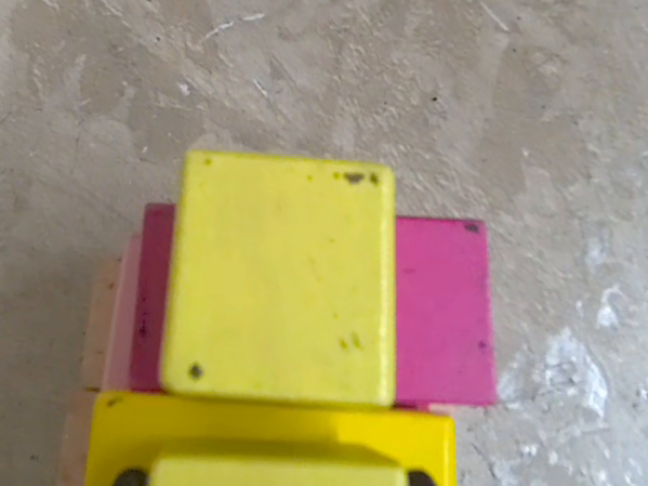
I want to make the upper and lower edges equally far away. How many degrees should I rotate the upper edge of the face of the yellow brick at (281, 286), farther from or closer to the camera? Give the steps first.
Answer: Normal (right, down, forward): (0.10, -0.19, -0.98)
Result: turn it closer to the camera by 8 degrees
